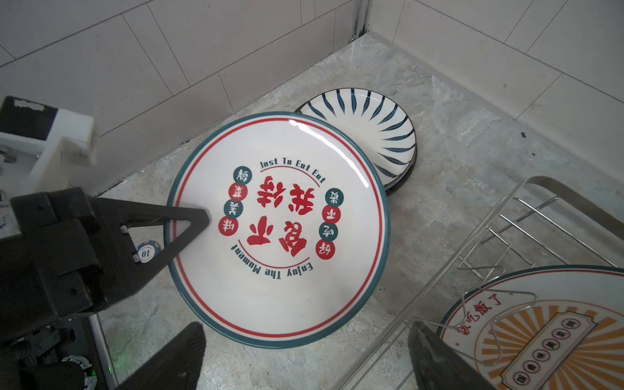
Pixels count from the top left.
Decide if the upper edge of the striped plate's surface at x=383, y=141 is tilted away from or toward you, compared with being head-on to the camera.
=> Away
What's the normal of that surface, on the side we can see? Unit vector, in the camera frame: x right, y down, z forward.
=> [-0.10, -0.46, -0.88]
